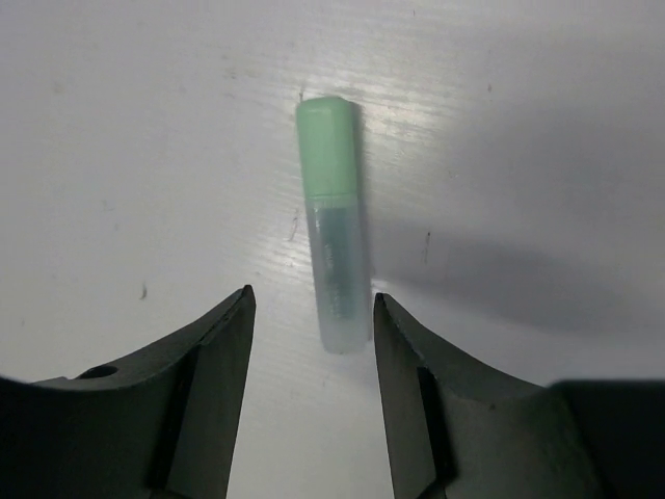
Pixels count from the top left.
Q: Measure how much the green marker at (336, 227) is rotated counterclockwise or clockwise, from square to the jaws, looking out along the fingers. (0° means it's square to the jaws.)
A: 7 degrees CCW
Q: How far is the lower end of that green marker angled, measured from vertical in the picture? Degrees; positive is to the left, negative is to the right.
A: -6
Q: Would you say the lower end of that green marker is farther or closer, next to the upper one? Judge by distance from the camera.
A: Farther
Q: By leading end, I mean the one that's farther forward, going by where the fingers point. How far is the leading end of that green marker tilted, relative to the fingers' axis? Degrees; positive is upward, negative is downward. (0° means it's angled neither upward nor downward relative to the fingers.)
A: 58
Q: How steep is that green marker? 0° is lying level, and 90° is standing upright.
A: 5 degrees
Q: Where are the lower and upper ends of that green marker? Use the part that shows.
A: (348, 352) and (323, 97)
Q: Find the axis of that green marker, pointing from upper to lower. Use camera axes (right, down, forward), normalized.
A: (0.10, 0.95, 0.31)
